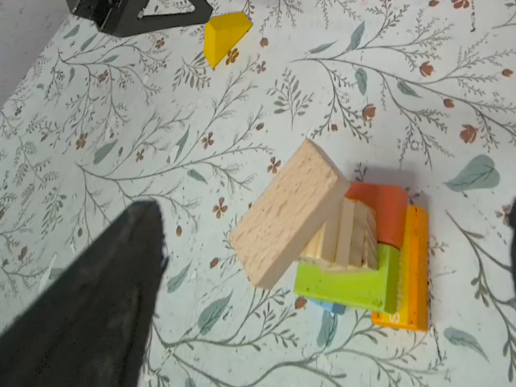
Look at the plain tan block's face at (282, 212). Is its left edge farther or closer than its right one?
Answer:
farther
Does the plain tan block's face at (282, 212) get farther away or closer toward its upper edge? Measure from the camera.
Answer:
farther away
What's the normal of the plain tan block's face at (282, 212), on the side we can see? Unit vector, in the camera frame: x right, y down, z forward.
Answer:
(-0.58, -0.26, -0.77)
